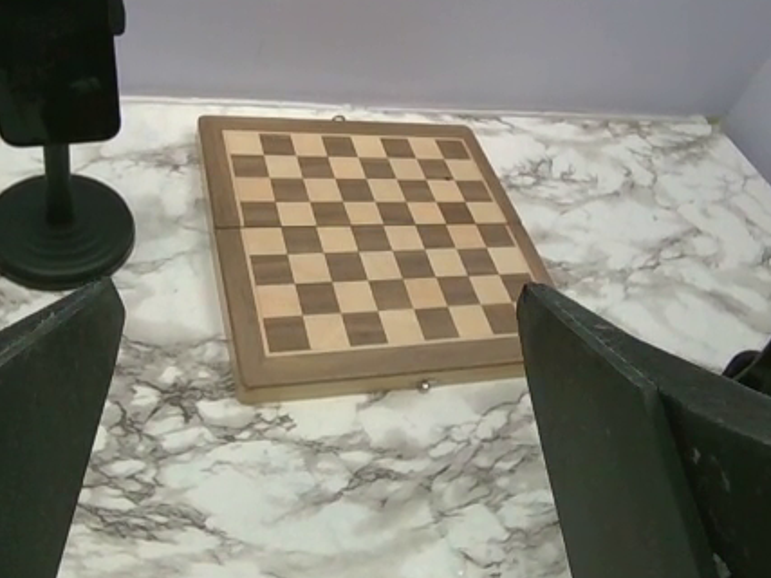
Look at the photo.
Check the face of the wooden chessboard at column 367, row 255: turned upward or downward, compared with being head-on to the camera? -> upward
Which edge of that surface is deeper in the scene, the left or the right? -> the right edge
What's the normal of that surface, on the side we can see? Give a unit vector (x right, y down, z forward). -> [0.29, -0.60, -0.75]
